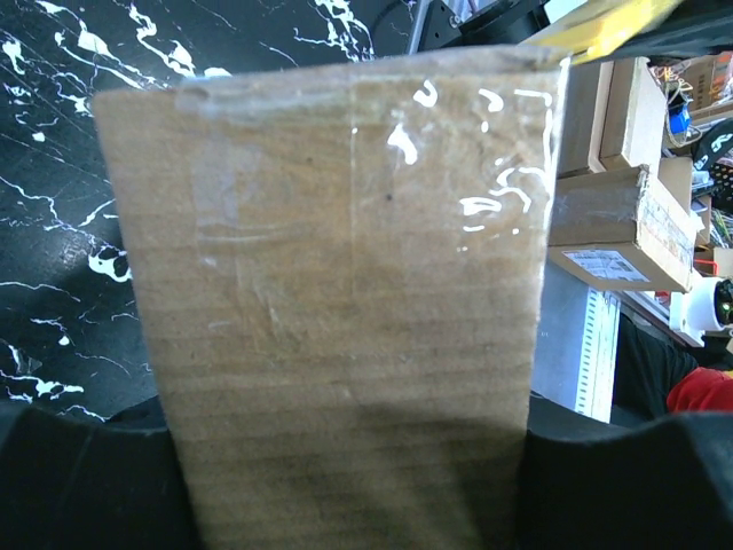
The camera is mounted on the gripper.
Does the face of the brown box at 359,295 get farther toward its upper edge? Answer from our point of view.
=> No.
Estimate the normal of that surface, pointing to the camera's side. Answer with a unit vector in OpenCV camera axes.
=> (0.04, 0.28, -0.96)
